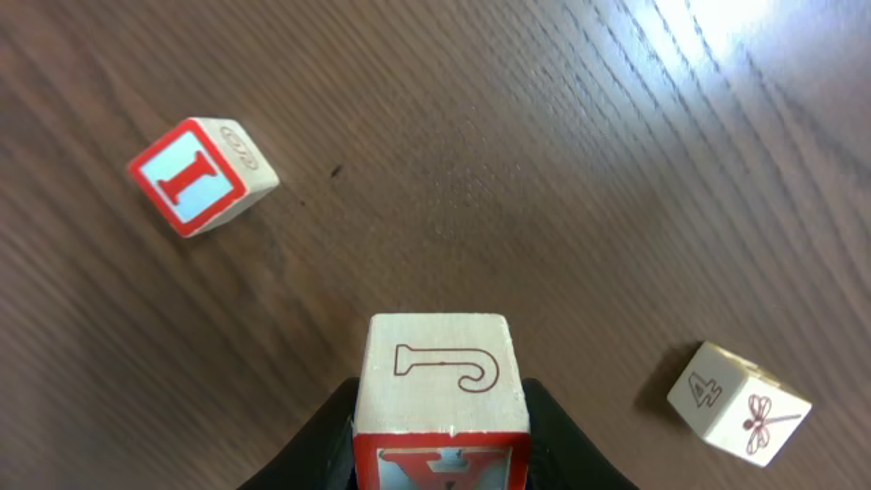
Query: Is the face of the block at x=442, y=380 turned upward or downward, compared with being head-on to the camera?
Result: Upward
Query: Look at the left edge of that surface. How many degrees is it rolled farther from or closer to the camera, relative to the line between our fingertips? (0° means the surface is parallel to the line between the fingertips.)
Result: 1 degree closer to the camera
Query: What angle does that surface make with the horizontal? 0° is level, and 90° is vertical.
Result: 71 degrees
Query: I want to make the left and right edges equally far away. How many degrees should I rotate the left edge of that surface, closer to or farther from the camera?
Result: Turn it 2 degrees farther from the camera
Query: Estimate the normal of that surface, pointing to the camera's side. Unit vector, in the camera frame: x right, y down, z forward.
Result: [0.02, -0.84, -0.55]
